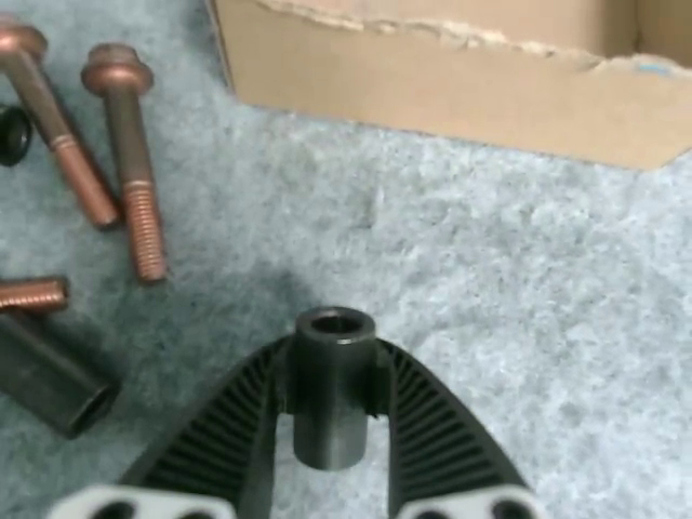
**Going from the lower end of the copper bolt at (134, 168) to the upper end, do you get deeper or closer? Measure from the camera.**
deeper

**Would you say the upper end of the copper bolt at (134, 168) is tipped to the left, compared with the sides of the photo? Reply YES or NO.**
YES

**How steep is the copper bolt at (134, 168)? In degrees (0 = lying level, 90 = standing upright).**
4°

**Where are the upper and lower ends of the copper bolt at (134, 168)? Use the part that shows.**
(111, 43) and (155, 281)

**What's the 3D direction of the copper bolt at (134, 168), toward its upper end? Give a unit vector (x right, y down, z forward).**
(-0.25, -0.95, 0.19)

